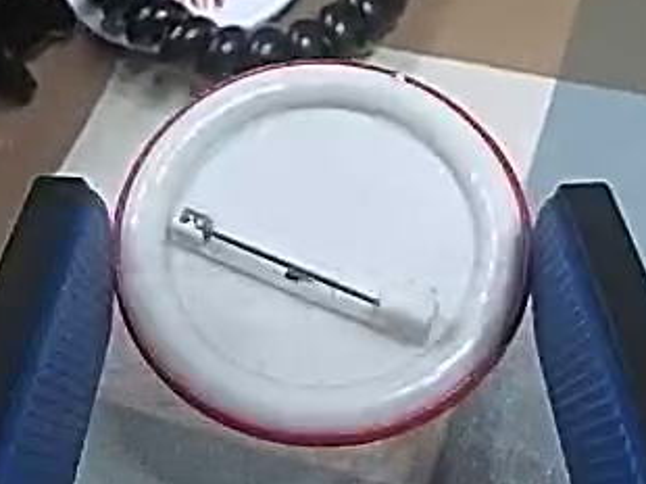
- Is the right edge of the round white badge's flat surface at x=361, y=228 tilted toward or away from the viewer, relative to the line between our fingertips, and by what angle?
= 2° toward the viewer
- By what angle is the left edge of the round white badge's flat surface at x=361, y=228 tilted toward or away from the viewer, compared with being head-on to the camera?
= 1° away from the viewer
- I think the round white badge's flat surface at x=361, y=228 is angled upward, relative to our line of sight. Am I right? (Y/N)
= Y
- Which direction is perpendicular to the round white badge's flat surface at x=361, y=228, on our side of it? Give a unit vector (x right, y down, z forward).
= x=-0.04, y=-0.37, z=-0.93
